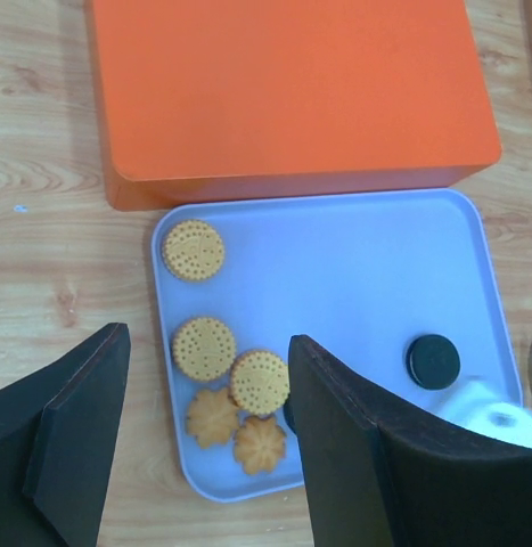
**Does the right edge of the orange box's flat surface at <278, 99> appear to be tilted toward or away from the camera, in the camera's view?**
away from the camera

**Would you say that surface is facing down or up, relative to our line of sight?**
up

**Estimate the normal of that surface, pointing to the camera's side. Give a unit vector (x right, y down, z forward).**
[0.36, -0.19, -0.91]

